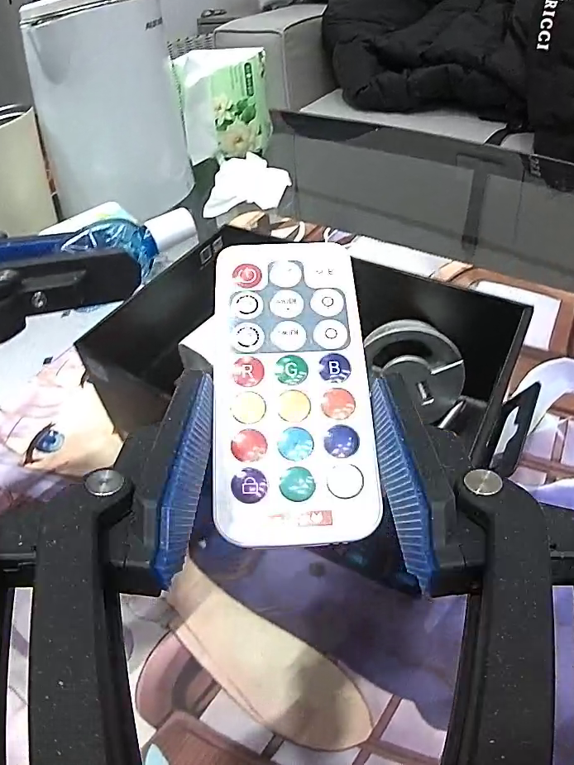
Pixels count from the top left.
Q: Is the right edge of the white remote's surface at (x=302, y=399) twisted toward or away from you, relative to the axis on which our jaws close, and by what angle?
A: Toward me by 1°
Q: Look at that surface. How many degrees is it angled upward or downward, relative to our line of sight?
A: Upward by 20°
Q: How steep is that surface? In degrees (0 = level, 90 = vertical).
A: 21°
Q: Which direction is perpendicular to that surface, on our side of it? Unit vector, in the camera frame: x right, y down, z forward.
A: (-0.02, -0.37, -0.93)
